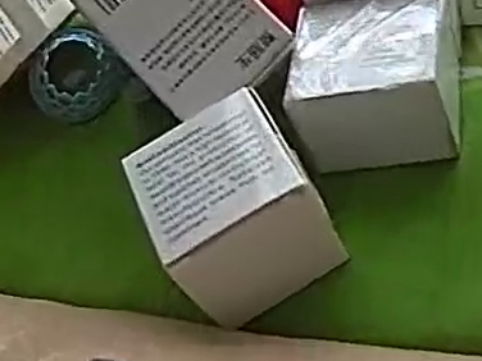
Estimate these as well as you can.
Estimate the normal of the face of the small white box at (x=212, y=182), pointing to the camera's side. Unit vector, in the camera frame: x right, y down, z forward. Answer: (-0.36, -0.56, -0.75)
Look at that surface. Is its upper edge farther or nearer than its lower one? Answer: farther
